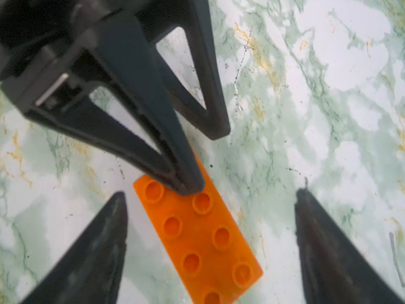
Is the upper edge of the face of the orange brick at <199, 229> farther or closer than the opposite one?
Closer.
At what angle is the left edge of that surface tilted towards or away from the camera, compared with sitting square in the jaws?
5 degrees away.
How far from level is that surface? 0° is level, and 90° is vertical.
13 degrees.
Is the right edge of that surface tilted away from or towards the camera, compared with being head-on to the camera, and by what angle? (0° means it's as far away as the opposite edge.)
7 degrees towards.
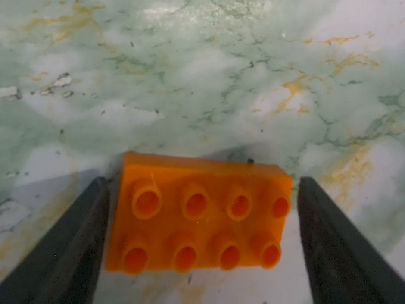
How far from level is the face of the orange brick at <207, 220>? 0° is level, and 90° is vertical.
1 degree.
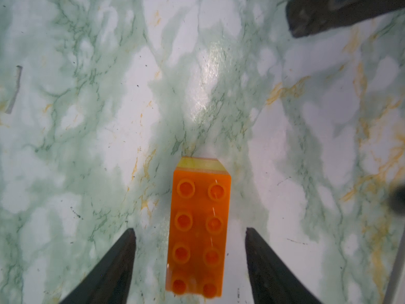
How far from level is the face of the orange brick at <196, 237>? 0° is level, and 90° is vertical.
3 degrees.
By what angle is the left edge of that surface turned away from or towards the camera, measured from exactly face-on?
3 degrees towards.
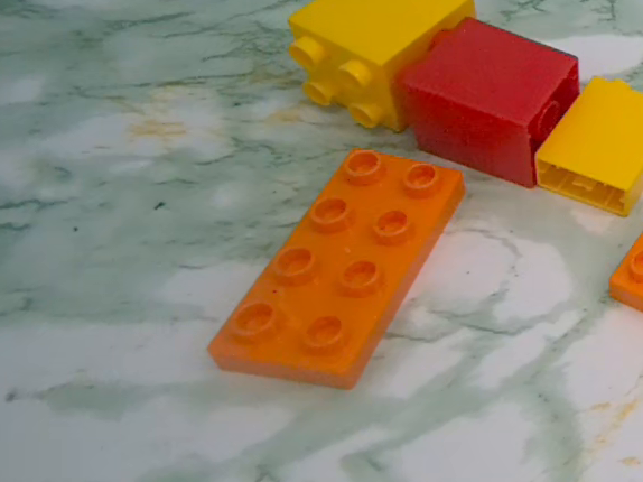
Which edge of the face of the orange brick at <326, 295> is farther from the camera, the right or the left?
Left.
